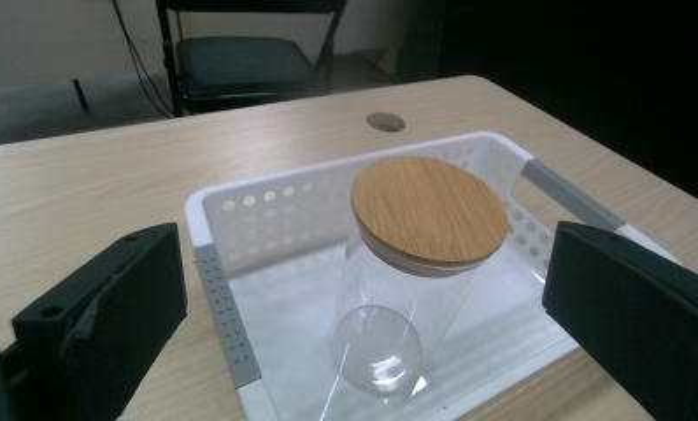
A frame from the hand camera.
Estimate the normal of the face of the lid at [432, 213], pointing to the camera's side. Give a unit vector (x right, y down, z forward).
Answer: x=0.14, y=-0.74, z=-0.66
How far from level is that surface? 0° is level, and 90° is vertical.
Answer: 1°
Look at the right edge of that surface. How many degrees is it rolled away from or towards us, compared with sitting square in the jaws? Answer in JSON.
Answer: {"direction": "away", "degrees": 5}
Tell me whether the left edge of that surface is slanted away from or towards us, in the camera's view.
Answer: towards
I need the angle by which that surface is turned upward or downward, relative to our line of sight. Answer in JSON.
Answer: {"direction": "up", "degrees": 50}
